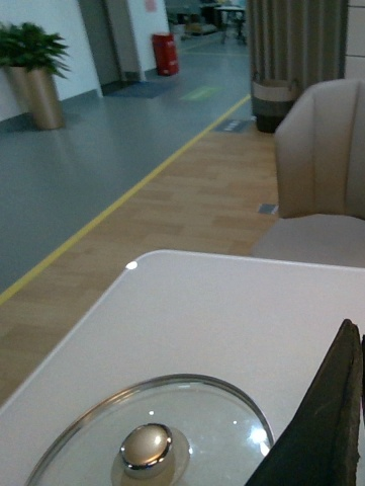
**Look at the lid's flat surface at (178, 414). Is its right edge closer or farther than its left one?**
Closer.

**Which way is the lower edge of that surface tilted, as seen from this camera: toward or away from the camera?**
Toward the camera.

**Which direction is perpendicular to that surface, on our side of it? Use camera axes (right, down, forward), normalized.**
(-0.17, -0.86, -0.48)

